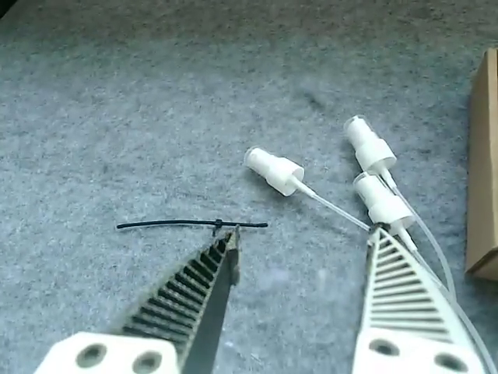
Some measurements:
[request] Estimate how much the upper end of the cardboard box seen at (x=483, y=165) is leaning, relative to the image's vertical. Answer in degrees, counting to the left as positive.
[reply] -1
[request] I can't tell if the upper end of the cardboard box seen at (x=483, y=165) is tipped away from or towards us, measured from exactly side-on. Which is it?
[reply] Away from us
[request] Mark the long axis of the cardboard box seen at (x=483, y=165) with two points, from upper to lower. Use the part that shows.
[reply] (x=483, y=50) and (x=481, y=278)
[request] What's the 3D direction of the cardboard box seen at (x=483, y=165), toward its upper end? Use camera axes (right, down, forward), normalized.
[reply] (0.30, -0.85, 0.44)
